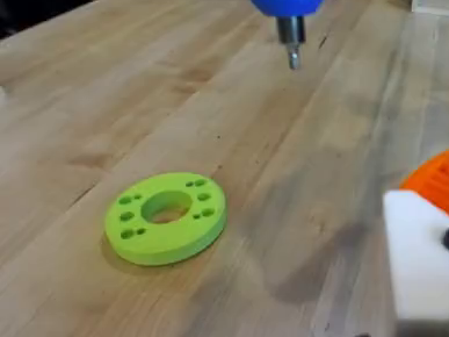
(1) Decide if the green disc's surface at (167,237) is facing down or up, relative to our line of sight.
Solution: Up
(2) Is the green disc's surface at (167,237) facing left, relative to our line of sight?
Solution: Yes
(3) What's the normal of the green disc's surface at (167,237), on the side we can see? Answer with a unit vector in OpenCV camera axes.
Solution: [-0.12, -0.76, -0.64]
